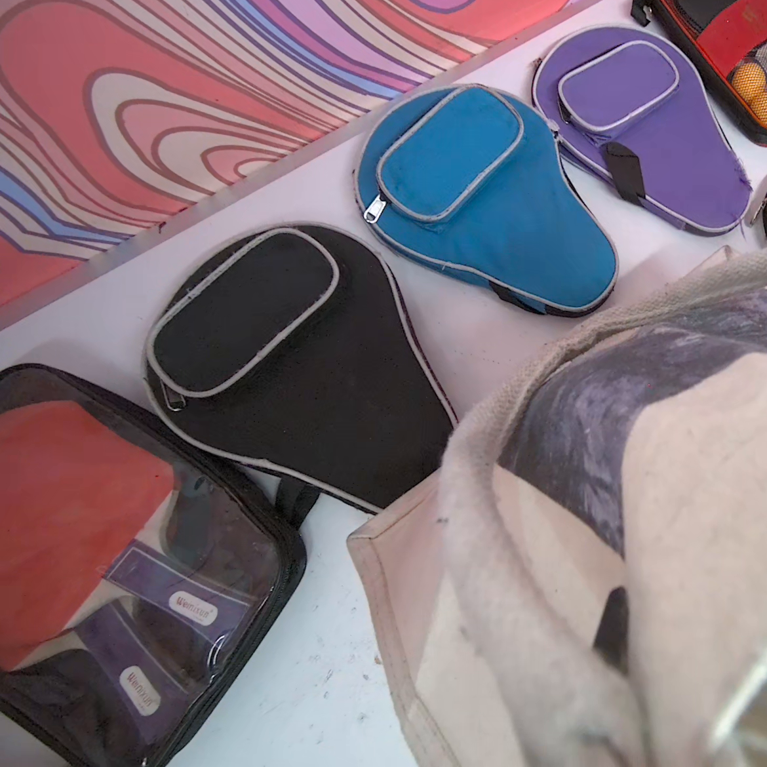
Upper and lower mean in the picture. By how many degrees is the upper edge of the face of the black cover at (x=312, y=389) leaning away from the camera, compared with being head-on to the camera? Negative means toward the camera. 10
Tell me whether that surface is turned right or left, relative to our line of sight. left
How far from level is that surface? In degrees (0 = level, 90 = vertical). 7°
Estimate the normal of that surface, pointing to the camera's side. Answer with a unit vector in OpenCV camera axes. [-0.40, -0.16, -0.90]
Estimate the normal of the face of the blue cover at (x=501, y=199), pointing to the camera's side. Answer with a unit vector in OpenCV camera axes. [-0.32, -0.14, -0.94]
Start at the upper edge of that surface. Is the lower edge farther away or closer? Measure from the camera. closer
